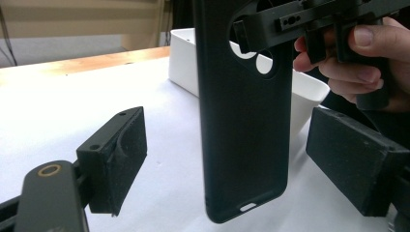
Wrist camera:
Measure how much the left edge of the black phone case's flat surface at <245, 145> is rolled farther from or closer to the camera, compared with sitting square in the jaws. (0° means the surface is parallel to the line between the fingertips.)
closer to the camera by 24°
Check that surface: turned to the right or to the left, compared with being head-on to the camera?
to the right
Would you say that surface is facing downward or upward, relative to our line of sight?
downward
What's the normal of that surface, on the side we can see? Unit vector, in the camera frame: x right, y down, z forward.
(0.41, 0.23, -0.88)
